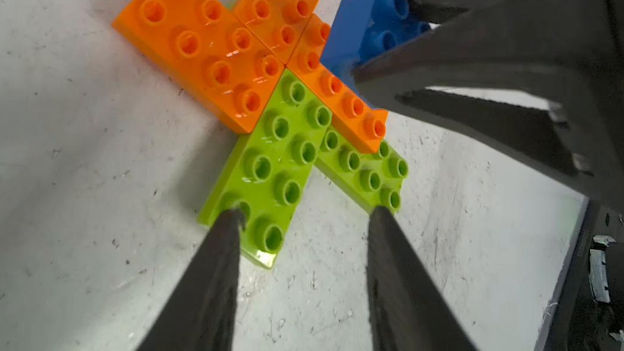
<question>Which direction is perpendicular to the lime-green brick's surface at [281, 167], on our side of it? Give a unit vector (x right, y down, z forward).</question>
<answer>(0.65, 0.06, -0.76)</answer>
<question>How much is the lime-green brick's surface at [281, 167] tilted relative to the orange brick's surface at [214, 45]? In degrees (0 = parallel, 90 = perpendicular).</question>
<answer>1 deg.</answer>
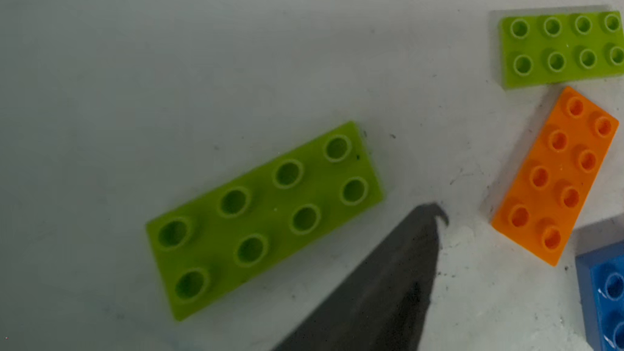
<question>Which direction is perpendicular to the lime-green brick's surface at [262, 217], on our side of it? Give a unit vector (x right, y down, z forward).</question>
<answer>(-0.19, -0.03, -0.98)</answer>
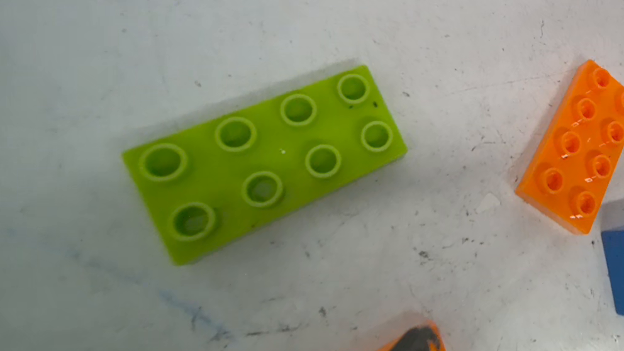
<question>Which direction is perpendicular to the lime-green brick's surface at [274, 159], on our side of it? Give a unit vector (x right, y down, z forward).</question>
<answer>(-0.02, -0.14, -0.99)</answer>
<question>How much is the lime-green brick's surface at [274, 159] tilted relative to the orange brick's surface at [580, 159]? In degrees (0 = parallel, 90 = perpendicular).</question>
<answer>1 deg.</answer>
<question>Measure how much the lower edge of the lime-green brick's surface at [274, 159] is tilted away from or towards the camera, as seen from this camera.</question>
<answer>Towards by 10 deg.</answer>
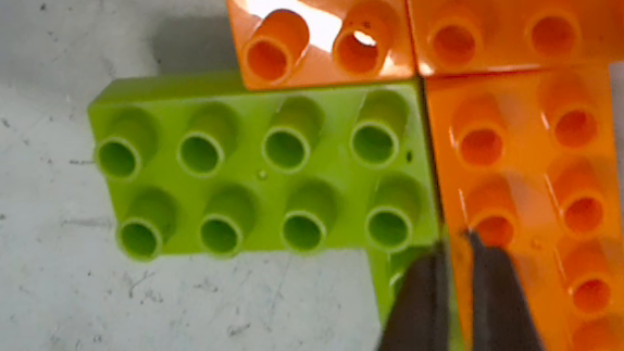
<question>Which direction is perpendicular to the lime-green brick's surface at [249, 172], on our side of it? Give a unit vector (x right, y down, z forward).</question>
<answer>(-0.27, 0.56, -0.78)</answer>
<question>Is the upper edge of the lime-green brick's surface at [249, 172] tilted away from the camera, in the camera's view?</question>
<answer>No.</answer>
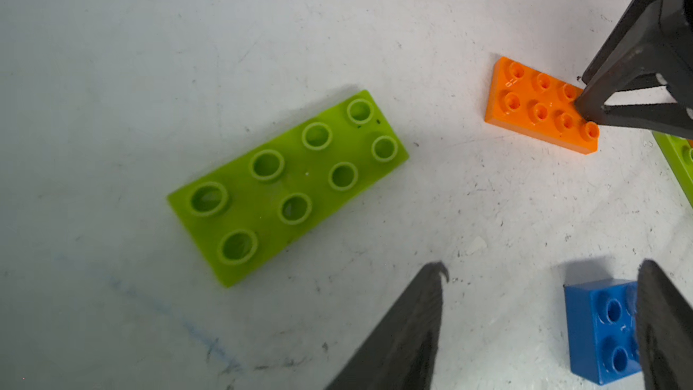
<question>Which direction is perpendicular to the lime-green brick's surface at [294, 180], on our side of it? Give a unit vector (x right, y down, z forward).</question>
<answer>(0.12, -0.09, -0.99)</answer>
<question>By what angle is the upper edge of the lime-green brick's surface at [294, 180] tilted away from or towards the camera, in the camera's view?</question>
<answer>Away by 7 deg.</answer>
